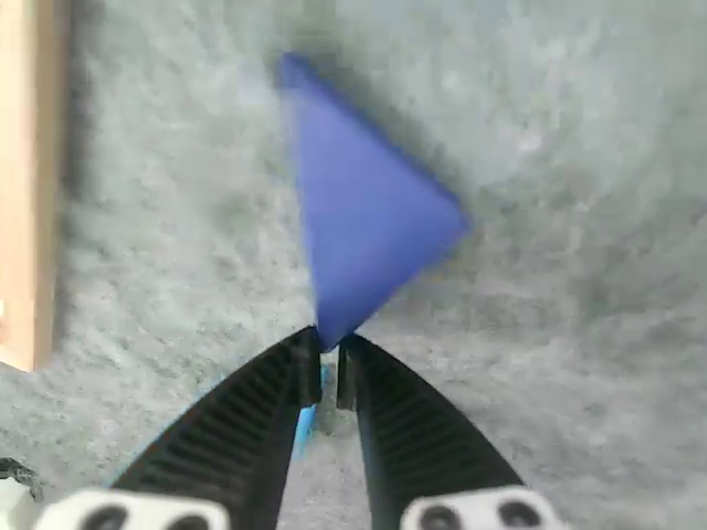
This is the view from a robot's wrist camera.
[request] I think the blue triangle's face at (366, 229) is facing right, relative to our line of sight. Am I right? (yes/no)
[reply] no
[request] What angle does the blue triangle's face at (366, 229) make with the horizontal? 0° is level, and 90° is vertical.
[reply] 4°
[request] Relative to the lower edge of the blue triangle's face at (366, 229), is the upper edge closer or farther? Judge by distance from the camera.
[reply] closer
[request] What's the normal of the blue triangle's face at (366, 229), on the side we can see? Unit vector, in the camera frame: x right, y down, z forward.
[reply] (-0.17, 0.52, -0.84)
